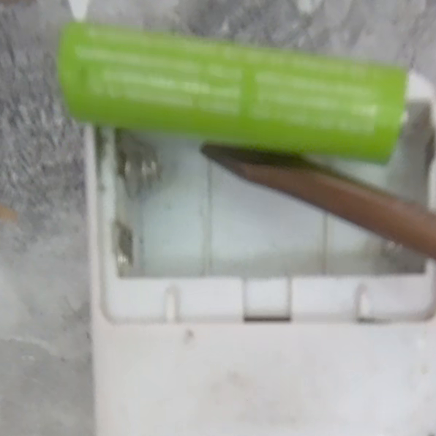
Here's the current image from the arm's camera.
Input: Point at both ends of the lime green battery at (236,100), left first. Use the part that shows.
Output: (57,67) and (401,132)
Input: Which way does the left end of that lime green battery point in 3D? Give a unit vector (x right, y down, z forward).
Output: (-0.98, -0.13, 0.12)
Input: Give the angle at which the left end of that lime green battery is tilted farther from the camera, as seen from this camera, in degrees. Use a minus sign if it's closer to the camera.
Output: 6
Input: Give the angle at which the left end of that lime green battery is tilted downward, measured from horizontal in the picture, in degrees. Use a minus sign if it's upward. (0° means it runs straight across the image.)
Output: -11
